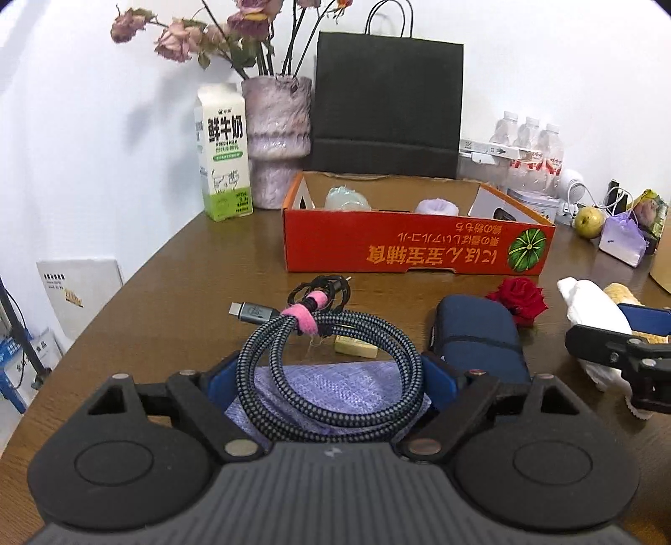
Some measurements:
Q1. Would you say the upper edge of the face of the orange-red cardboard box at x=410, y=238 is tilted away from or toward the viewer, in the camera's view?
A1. Toward the viewer.

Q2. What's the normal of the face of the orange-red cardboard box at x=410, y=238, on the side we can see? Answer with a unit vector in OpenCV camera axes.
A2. x=0.03, y=0.51, z=-0.86

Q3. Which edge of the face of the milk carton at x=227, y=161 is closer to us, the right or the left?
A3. The left edge.

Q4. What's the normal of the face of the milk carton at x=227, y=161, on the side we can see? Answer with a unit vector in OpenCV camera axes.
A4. x=0.58, y=0.38, z=-0.72

